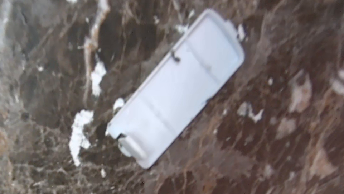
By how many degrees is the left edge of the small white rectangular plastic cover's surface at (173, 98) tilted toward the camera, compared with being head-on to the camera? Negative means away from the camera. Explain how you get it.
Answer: Normal (right, down, forward): x=0.41, y=-0.08, z=-0.91
Result: 25
